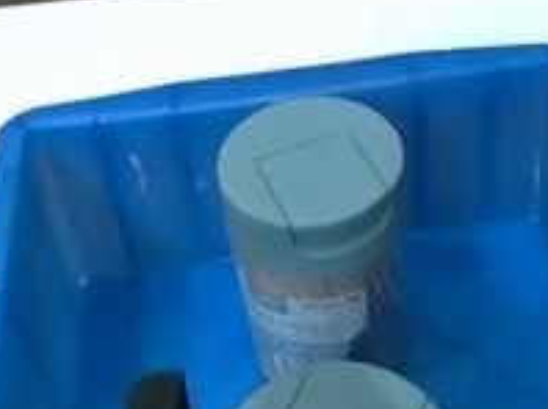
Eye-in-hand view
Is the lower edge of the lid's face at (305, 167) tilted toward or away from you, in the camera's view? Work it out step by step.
Normal (right, down, forward): (-0.10, -0.68, -0.73)
Result: Toward
